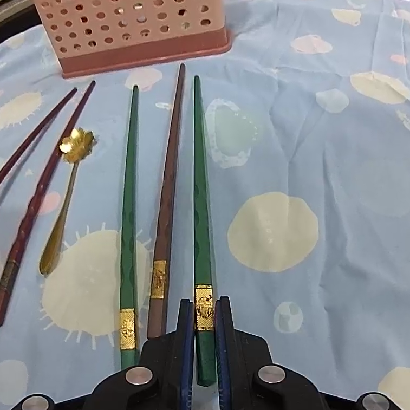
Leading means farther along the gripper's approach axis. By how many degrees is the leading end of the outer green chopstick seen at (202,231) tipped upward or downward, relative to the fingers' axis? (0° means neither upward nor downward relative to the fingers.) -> 32 degrees upward
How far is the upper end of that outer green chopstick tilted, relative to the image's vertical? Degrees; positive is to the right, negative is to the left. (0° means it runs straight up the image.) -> -2
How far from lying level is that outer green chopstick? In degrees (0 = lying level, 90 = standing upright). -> 7 degrees
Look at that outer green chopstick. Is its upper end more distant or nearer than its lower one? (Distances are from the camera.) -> more distant
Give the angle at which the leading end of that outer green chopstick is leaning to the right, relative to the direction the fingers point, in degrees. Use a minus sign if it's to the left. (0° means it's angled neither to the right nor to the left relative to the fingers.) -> -3
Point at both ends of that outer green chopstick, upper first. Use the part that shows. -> (196,76) and (208,386)
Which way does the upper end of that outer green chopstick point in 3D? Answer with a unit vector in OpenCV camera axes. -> [-0.03, -0.69, 0.73]
